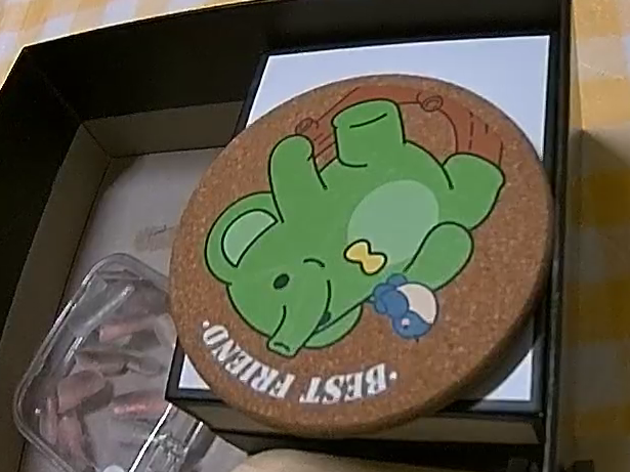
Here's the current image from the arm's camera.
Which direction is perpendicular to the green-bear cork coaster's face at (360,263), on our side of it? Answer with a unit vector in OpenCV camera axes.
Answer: x=-0.37, y=-0.47, z=-0.80
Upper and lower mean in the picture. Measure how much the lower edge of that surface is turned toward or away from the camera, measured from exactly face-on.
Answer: 28° toward the camera
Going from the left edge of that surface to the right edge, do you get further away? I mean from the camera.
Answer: No
